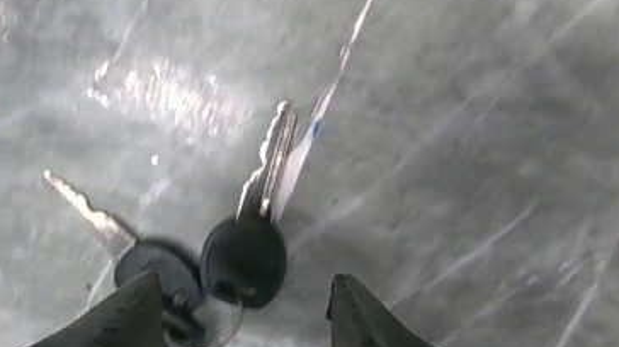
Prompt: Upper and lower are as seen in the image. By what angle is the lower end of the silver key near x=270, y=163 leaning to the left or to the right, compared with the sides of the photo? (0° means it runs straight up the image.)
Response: 20° to the left.

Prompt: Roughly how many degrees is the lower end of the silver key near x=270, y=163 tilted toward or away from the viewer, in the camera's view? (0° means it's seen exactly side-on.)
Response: 18° away from the viewer.

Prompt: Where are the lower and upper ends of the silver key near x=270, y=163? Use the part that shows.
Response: x=249, y=222 and x=291, y=104

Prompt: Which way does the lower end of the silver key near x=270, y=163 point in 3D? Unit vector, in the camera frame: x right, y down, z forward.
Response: x=-0.34, y=0.89, z=0.29

